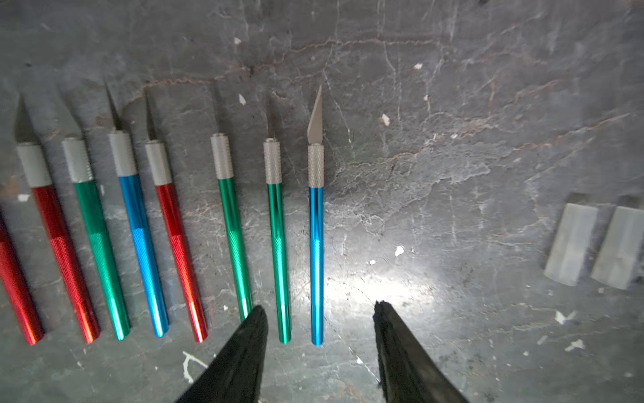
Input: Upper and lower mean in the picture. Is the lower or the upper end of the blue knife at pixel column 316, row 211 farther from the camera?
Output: Lower
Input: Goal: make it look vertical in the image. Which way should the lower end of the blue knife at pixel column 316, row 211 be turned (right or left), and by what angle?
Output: Turn it left by 1 degree
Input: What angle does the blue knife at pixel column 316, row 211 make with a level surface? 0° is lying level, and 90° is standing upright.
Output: 3 degrees
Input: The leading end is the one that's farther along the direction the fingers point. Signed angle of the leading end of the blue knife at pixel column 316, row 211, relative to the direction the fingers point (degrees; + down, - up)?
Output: -75
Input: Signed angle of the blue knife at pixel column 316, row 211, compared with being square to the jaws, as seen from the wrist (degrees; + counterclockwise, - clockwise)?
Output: 0
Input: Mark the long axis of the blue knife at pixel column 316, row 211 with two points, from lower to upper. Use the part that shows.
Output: column 318, row 346 and column 315, row 86
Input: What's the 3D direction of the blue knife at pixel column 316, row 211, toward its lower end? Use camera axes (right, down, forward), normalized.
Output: x=0.01, y=0.97, z=0.25
